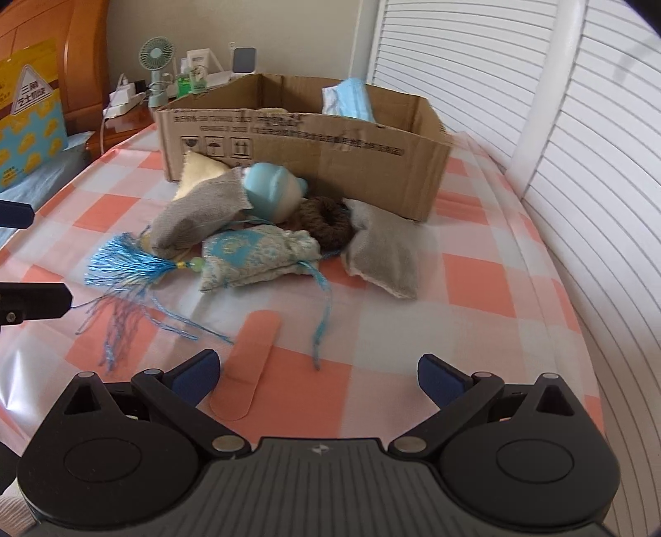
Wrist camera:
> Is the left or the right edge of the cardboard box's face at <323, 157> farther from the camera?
the left edge
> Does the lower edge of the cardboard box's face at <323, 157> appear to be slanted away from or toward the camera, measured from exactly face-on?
away
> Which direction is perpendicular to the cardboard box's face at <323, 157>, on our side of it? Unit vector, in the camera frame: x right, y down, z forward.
(-0.17, 0.66, -0.73)
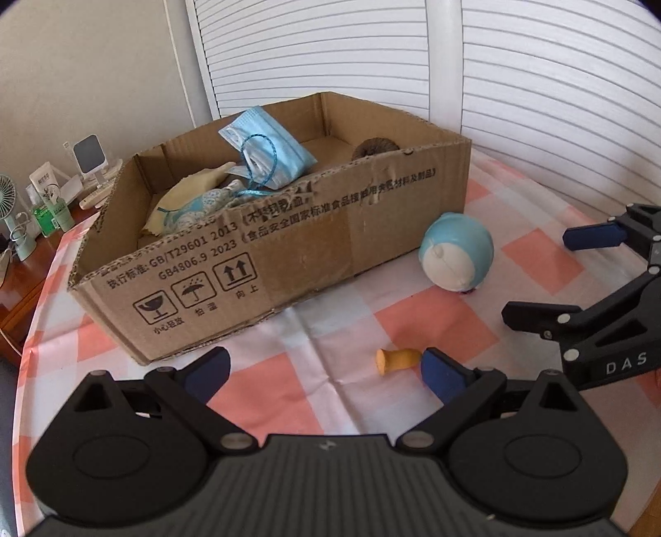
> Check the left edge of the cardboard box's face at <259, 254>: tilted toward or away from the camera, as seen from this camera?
toward
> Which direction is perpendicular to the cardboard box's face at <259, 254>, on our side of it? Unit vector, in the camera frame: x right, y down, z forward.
(0.43, 0.59, -0.69)
